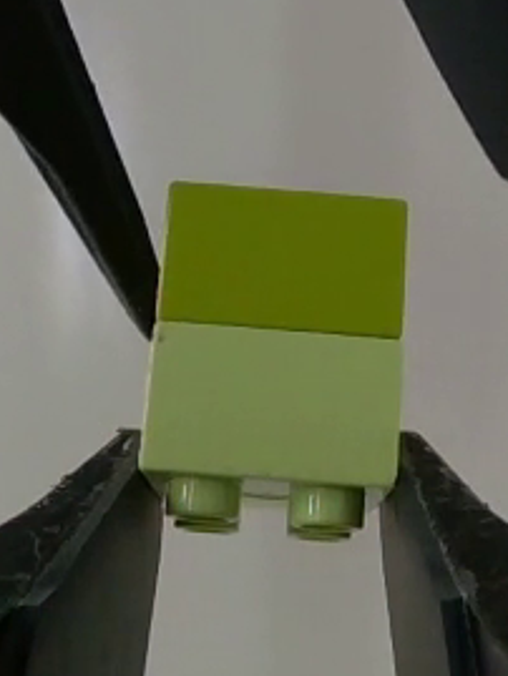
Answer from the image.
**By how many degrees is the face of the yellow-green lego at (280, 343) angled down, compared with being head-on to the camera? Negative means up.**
-14

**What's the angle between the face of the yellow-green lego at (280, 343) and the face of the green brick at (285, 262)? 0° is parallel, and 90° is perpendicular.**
2°

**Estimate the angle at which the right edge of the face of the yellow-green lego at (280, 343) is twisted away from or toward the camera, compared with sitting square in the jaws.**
away by 4°

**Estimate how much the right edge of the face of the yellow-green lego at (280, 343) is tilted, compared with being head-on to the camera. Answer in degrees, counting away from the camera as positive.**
3

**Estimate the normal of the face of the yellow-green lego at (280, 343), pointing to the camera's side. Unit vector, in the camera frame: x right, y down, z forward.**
[0.02, -0.24, -0.97]

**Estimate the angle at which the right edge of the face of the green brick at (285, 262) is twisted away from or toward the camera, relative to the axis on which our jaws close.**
away by 4°

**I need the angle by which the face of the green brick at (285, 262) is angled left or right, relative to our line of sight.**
right by 3°

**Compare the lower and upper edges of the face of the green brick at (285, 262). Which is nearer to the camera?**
lower

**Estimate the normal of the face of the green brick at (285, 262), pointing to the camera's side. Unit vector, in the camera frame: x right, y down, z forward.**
[0.02, -0.27, -0.96]

